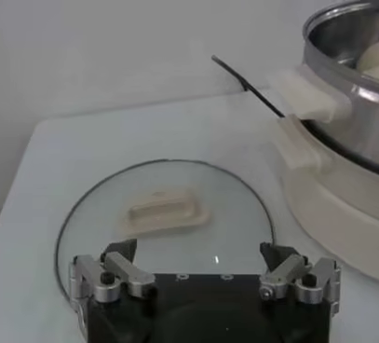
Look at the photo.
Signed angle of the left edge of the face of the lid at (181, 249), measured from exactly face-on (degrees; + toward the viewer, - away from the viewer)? -4
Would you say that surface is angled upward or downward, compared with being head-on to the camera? upward
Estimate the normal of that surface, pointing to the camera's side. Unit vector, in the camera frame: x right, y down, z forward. x=-0.04, y=-0.73, z=-0.68
